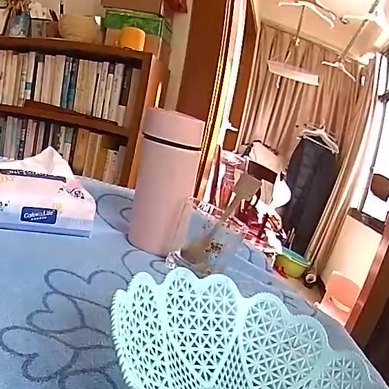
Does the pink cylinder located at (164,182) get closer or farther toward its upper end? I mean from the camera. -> closer
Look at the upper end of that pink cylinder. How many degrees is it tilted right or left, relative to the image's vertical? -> right by 9°
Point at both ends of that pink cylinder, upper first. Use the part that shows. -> (174,111) and (151,253)
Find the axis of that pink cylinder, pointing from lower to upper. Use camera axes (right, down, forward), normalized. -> x=0.23, y=-0.96, z=-0.15
